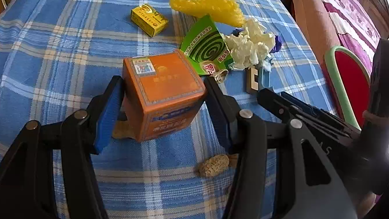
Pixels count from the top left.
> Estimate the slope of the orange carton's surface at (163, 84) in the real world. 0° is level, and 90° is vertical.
10 degrees.
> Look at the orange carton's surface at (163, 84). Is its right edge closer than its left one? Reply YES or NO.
NO
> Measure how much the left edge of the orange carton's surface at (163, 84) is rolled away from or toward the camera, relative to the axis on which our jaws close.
Toward by 9 degrees.
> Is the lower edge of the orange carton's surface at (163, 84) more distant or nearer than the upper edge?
Nearer.
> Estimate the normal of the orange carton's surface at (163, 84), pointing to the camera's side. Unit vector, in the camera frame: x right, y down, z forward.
(0.28, -0.48, -0.83)
